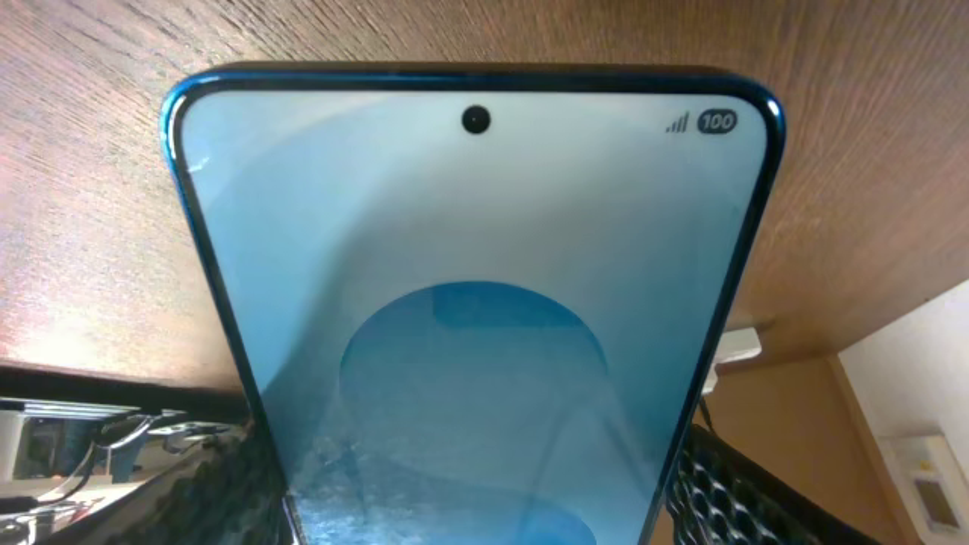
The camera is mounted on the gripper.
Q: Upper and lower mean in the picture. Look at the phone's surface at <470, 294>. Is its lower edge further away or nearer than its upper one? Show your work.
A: Normal (right, down, forward): [0.00, 0.50, -0.87]
Result: Further away
